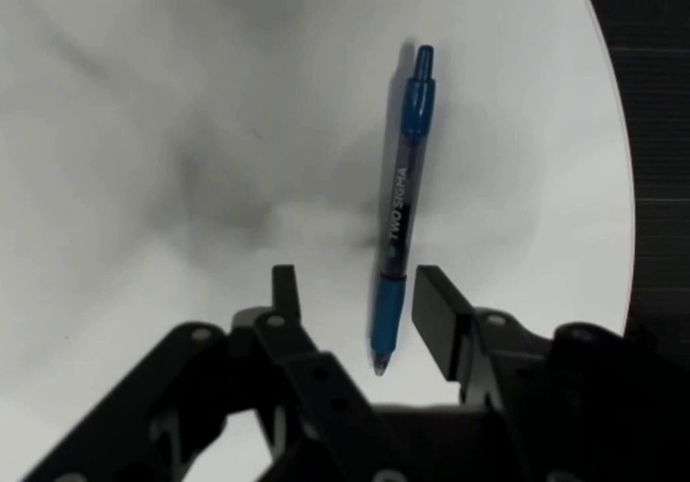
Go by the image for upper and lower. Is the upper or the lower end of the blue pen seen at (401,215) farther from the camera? the lower end
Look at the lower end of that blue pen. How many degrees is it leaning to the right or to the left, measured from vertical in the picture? 8° to the left
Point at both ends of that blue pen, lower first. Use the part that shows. (378,375) and (425,45)
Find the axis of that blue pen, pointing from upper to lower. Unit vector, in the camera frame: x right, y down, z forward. [-0.09, 0.93, 0.36]
